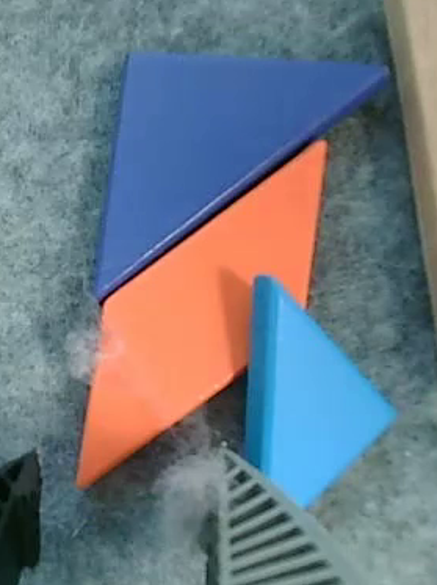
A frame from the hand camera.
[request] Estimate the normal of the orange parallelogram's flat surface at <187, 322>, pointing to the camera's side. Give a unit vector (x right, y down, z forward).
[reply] (0.06, -0.17, -0.98)
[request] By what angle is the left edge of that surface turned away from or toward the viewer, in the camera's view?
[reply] Toward the viewer by 1°
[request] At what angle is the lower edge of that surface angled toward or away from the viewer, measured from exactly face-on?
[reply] Toward the viewer by 7°
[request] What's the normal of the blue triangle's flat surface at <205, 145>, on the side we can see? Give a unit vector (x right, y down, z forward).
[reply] (0.03, -0.20, -0.98)
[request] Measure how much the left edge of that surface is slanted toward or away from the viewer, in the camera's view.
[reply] 0°
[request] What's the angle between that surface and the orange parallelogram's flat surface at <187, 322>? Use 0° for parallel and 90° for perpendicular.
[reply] 3°
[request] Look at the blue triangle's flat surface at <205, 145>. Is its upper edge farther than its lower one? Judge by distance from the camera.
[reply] Yes
